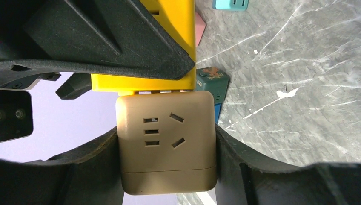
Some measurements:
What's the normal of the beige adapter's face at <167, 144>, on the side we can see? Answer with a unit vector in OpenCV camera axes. x=0.00, y=0.06, z=-1.00
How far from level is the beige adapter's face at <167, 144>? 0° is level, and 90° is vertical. 64°
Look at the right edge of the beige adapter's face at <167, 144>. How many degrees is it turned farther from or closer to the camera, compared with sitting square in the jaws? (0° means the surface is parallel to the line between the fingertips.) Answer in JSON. {"direction": "none", "degrees": 0}
